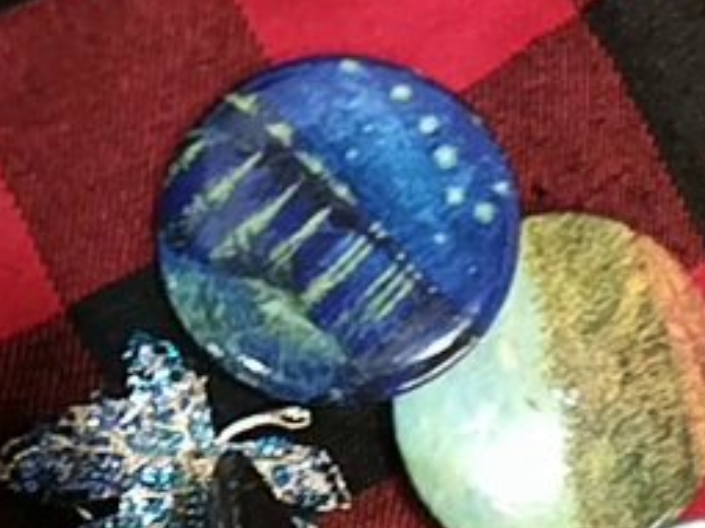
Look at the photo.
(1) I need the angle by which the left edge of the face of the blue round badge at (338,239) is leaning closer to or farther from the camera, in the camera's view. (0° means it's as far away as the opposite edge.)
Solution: 3 degrees closer
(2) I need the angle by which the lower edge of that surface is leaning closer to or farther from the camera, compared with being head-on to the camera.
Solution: 15 degrees closer
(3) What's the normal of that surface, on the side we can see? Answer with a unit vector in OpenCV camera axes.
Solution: [0.07, -0.23, -0.97]
